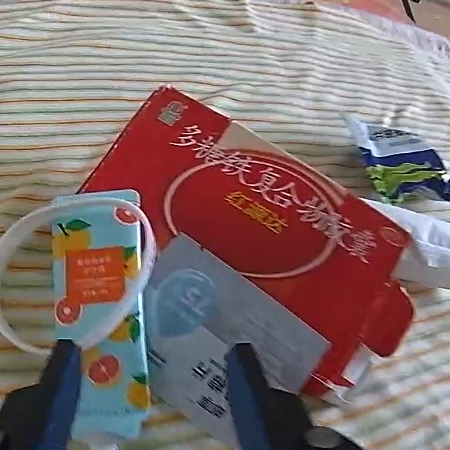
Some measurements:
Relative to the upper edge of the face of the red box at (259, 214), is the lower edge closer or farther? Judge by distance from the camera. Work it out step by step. Normal (right, down, forward): (0.08, -0.28, -0.96)
Result: Closer
